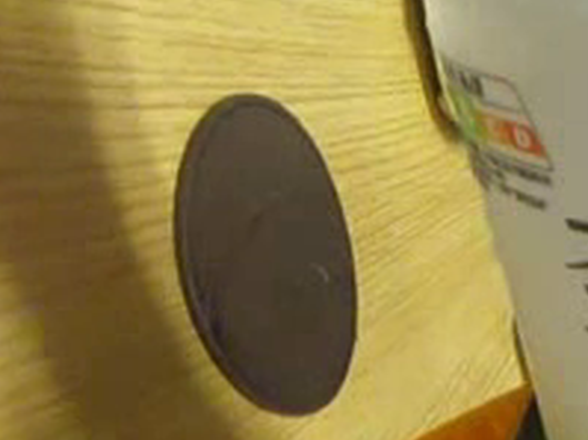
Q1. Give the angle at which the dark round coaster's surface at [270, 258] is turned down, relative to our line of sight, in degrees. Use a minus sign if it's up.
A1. -8

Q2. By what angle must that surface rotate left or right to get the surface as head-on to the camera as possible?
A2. turn it left by 57 degrees

